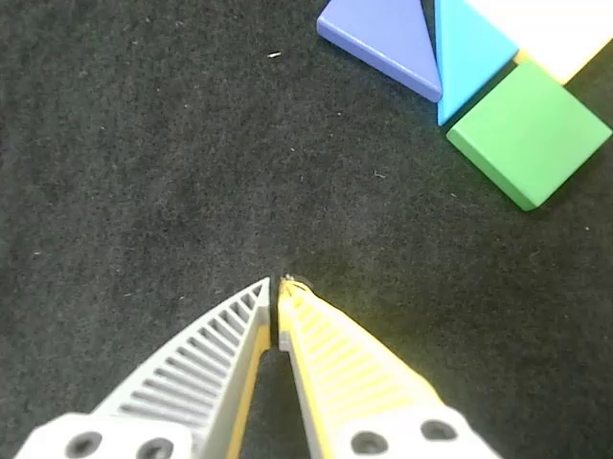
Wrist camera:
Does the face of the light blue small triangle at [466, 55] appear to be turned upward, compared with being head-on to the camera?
Yes
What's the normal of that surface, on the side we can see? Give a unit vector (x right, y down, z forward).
(-0.02, -0.10, -0.99)
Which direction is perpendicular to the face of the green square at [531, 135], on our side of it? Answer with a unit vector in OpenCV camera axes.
(0.00, -0.09, -1.00)
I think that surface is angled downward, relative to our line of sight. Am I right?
No
